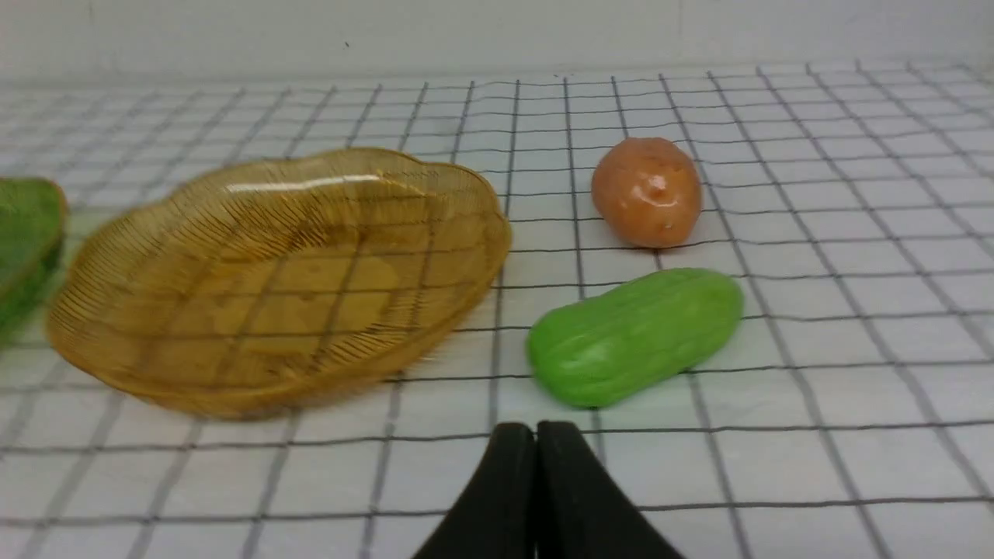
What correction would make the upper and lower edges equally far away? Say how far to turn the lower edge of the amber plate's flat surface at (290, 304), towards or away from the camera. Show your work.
Normal (right, down, forward): x=-0.07, y=-0.82, z=-0.57
Result: Turn it away from the camera by 55 degrees.
